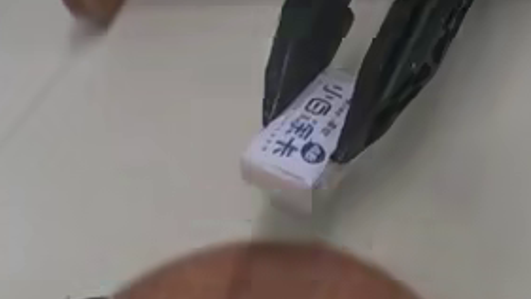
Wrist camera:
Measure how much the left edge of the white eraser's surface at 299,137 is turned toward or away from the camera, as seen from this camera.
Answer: 9 degrees away
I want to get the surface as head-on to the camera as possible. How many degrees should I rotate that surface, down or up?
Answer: turn it 29 degrees down
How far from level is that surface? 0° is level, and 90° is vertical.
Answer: 21 degrees
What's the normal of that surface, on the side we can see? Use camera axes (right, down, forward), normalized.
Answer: x=-0.18, y=-0.46, z=-0.87
